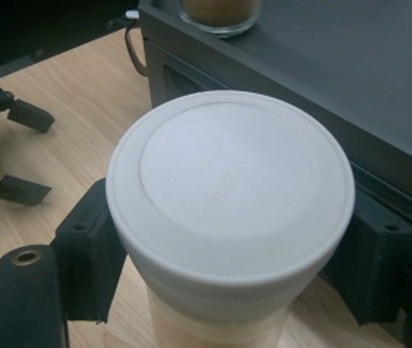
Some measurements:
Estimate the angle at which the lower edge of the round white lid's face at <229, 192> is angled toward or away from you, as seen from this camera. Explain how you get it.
Normal (right, down, forward): [0.02, -0.60, -0.80]
Result: Toward me by 34 deg
